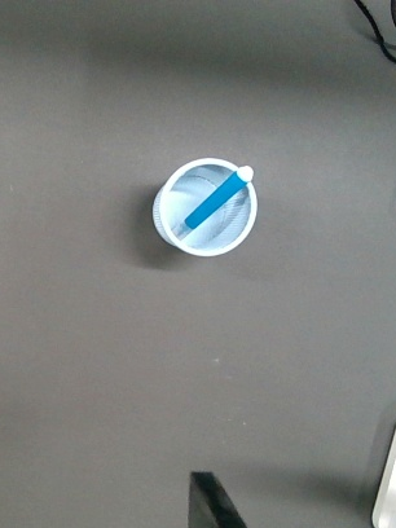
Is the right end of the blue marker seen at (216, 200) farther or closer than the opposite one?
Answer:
Closer.
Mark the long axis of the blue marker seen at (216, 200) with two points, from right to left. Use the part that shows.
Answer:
(251, 168) and (183, 229)
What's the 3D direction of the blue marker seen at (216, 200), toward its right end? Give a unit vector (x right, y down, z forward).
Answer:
(0.51, -0.39, -0.77)
